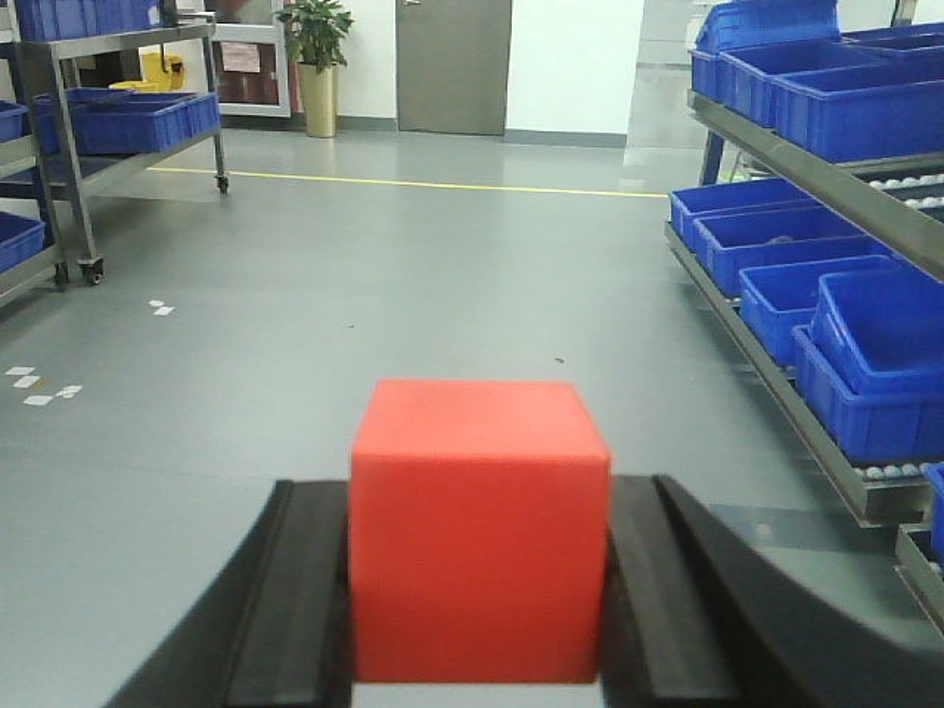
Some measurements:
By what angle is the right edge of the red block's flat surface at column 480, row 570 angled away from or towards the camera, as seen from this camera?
6 degrees away

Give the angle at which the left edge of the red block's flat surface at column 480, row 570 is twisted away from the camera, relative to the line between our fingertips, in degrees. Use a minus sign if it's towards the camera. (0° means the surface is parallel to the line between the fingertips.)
-3

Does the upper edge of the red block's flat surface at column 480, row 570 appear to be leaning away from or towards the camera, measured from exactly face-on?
Towards

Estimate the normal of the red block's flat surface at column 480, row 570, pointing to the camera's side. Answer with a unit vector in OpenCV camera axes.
(0.07, 0.37, -0.93)

